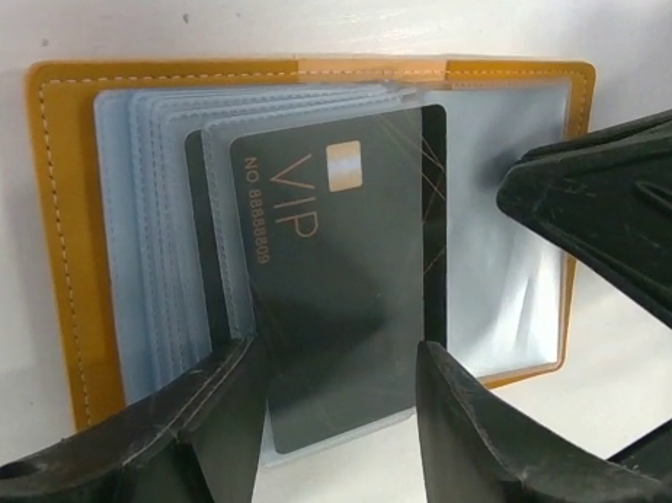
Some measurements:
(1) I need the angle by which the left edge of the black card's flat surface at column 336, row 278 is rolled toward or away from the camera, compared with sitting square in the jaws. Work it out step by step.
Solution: Normal (right, down, forward): [0.51, 0.29, -0.81]
Line between the fingertips: [1.00, 0.00, -0.05]
Result: toward by 34 degrees
